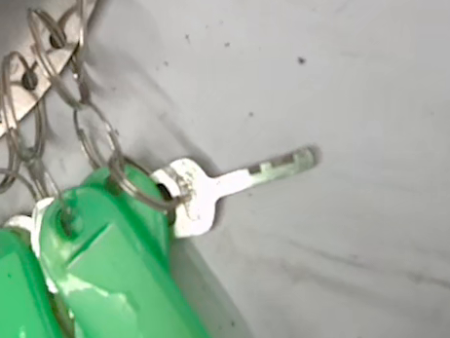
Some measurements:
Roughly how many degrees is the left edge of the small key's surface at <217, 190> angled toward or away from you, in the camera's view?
19 degrees away
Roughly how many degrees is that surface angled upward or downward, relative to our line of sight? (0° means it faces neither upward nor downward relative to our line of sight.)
6 degrees down
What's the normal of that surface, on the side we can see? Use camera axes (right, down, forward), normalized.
[-0.32, 0.07, -0.94]
